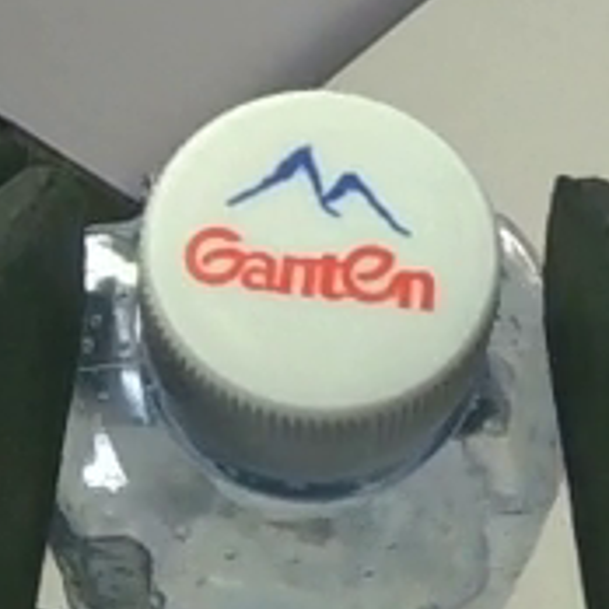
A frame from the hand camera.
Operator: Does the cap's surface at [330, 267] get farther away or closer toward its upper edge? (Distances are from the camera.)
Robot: farther away
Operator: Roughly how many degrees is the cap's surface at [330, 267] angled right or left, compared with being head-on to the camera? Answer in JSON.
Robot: {"direction": "right", "degrees": 5}
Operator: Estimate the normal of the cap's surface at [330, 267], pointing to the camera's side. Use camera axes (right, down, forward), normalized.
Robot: x=0.07, y=-0.42, z=-0.90
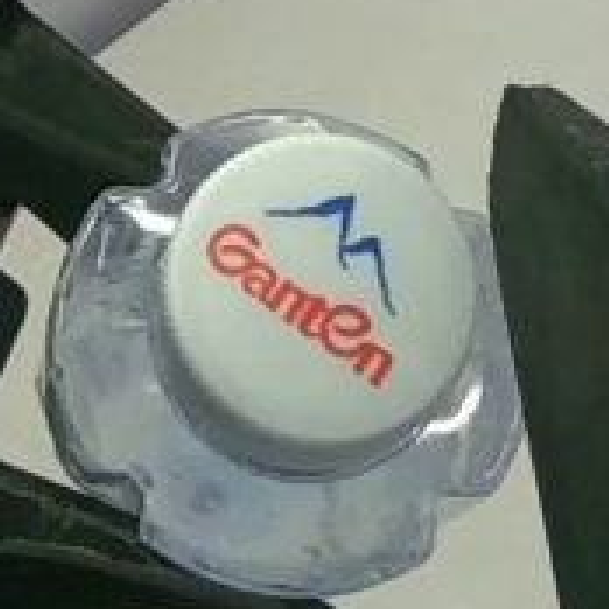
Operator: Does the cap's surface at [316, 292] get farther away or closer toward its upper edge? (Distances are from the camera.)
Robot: farther away
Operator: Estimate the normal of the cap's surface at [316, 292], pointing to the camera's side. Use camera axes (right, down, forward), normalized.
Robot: x=0.09, y=-0.14, z=-0.99
